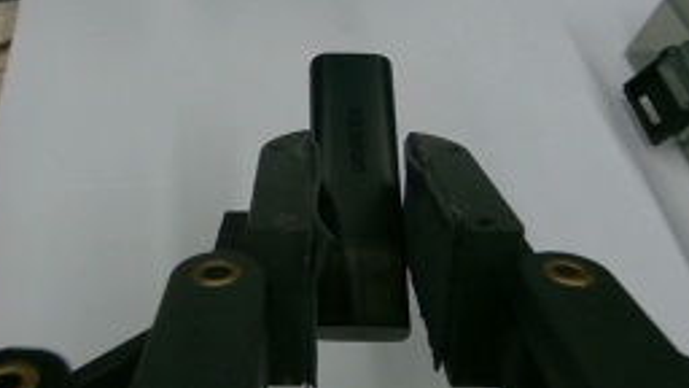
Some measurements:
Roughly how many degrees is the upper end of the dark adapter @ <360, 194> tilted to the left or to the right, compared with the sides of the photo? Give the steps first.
Ends: upper <353, 53>; lower <366, 340>
Result: left by 2°
